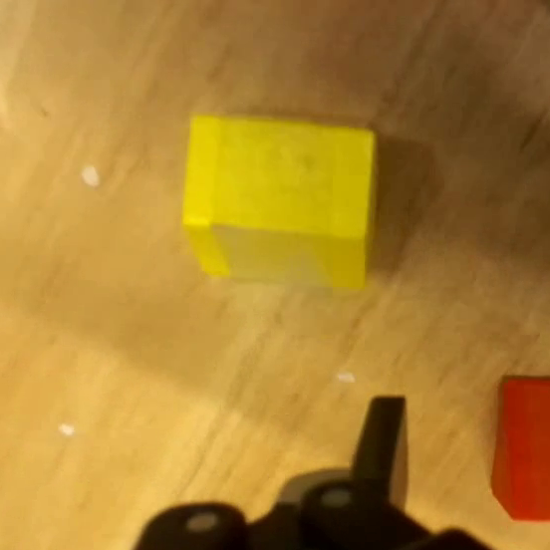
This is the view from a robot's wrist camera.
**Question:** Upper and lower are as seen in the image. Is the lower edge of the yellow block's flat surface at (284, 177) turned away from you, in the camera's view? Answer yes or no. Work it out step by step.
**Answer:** Normal (right, down, forward): [-0.15, -0.19, -0.97]
Result: No

